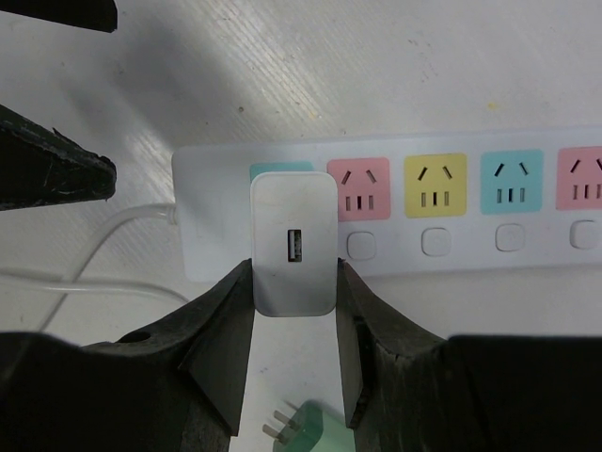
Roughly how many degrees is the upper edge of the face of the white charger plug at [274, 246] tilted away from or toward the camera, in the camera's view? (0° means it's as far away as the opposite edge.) Toward by 11 deg
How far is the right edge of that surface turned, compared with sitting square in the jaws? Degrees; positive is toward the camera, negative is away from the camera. -3
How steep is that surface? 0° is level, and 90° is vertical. 2 deg
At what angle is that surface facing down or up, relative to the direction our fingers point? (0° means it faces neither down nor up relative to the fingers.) Up by 42 deg
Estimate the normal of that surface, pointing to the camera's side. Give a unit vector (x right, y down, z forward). (0.01, 0.14, -0.99)
